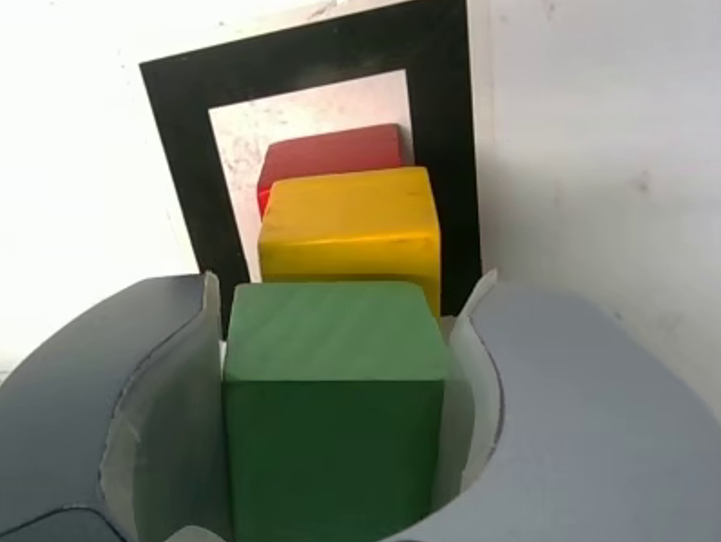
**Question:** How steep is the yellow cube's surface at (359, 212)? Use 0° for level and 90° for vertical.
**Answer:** 89 degrees

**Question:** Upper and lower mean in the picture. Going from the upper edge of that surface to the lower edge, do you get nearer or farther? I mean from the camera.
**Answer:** Nearer

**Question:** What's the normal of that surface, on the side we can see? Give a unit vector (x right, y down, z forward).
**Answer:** [-0.06, -0.87, -0.49]

